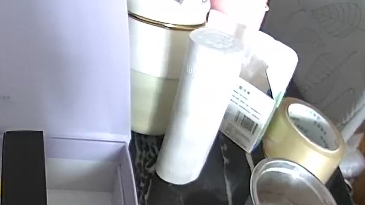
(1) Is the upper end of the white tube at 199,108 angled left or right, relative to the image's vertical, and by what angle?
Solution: 18 degrees right
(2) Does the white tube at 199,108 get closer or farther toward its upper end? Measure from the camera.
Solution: Closer
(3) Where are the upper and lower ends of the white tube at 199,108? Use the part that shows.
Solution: 221,31 and 171,183
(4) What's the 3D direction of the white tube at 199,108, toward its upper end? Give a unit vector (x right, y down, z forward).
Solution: [0.26, -0.82, -0.51]
